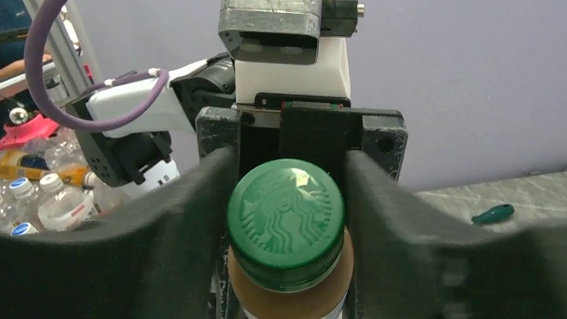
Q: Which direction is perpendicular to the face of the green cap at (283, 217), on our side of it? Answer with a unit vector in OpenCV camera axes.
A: x=-0.11, y=-0.48, z=-0.87
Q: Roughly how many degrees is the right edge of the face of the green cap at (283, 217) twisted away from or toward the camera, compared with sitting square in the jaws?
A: 4 deg toward.
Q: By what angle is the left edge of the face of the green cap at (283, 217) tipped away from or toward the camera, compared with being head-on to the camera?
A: 7 deg away.
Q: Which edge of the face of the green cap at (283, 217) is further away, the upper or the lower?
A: Upper.
